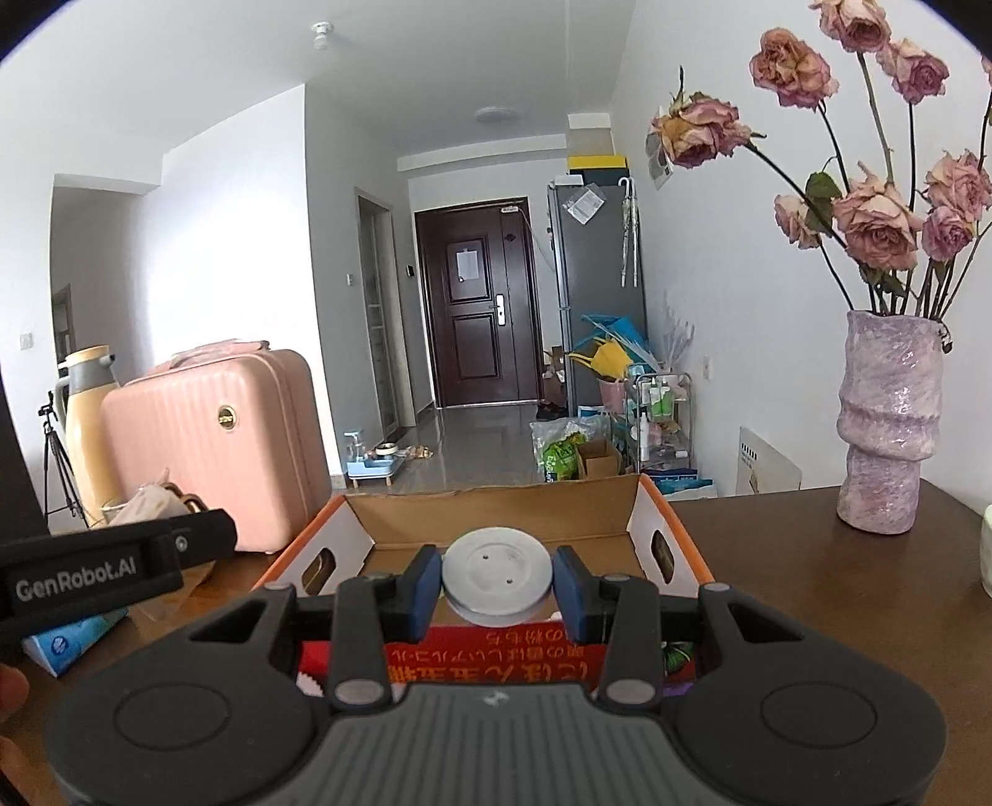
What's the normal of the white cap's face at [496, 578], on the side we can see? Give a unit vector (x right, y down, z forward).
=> (-0.03, -0.79, -0.61)
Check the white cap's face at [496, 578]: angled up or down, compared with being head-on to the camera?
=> Up
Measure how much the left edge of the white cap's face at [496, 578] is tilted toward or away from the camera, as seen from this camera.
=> 2° away
